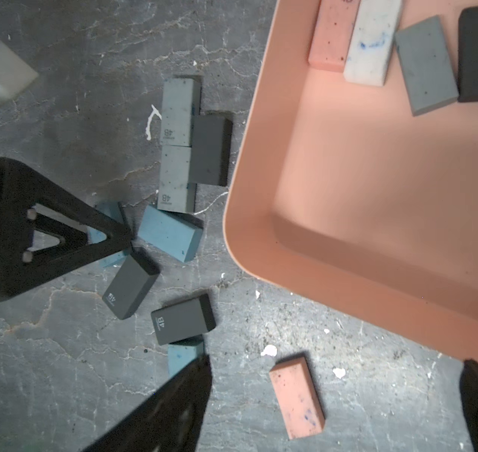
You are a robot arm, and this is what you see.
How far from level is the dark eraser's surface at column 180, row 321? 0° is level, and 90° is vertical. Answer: 2°
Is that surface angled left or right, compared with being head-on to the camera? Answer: Left
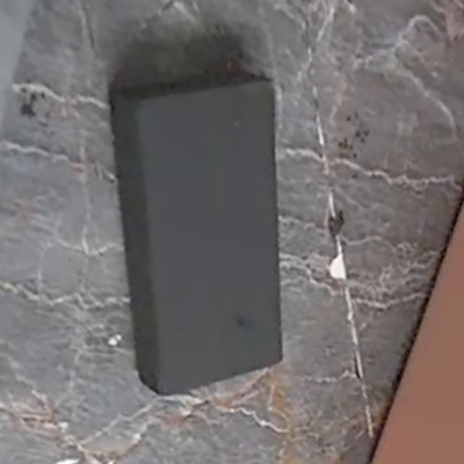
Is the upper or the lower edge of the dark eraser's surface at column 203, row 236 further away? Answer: Lower
